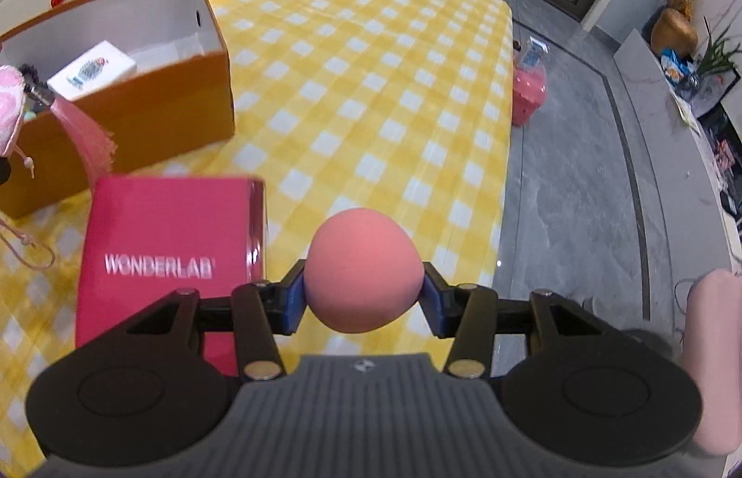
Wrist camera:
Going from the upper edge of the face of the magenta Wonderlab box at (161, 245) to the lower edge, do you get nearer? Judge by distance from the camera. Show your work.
Normal (right, down, forward): x=0.23, y=-0.37, z=-0.90
Result: yes
